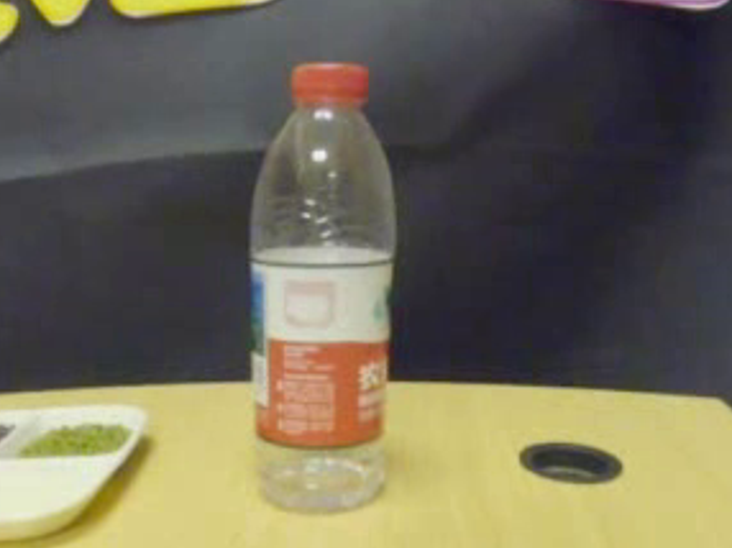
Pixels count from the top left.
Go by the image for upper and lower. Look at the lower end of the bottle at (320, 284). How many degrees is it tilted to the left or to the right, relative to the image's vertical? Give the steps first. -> Ends: lower (324, 510); upper (326, 64)
Result: 0°
